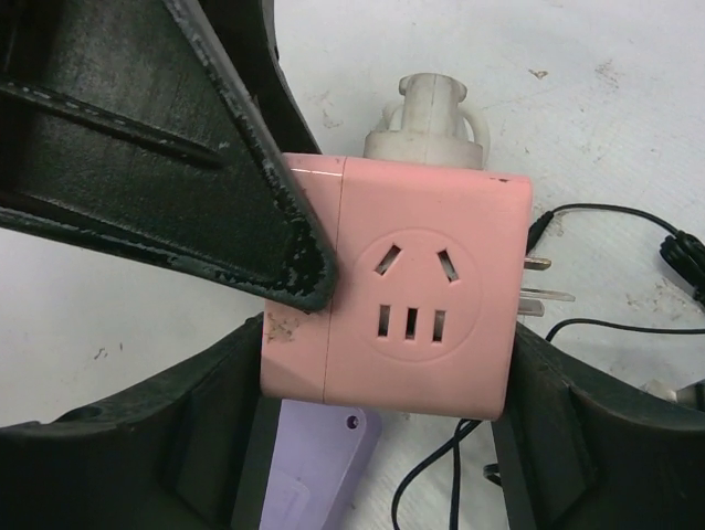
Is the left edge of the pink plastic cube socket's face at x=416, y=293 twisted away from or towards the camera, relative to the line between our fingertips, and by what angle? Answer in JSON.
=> {"direction": "away", "degrees": 2}
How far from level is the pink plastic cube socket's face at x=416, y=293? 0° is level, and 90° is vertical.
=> 24 degrees
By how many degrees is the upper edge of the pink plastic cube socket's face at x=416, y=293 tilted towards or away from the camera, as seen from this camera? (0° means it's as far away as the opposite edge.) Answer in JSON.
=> {"direction": "towards", "degrees": 4}
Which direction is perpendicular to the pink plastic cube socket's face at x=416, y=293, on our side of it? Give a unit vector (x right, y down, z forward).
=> [-0.11, 0.01, -0.99]
